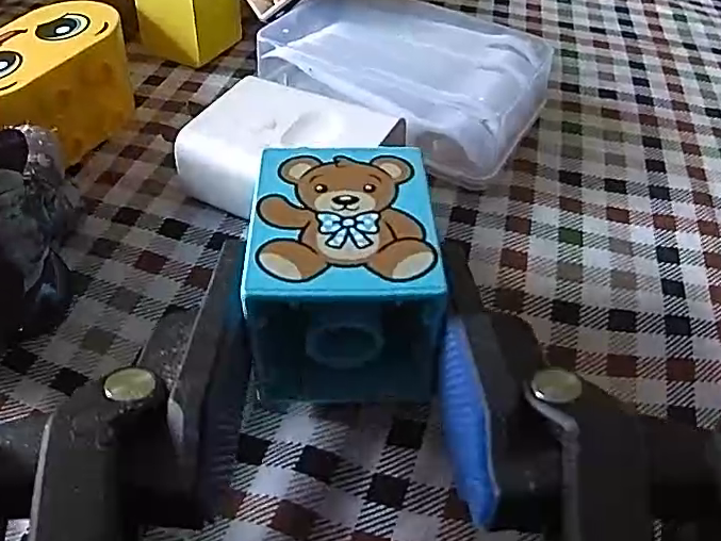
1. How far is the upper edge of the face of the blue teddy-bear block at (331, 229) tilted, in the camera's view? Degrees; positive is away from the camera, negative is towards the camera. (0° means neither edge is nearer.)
47
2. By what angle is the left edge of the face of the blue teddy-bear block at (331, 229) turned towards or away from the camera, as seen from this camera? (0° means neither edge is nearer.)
0 degrees
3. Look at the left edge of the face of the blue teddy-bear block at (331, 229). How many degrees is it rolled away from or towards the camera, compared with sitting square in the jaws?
0 degrees
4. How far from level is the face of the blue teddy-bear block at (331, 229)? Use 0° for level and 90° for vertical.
2 degrees
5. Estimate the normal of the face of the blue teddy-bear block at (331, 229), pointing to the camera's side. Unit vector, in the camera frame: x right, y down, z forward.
[0.03, -0.69, -0.73]
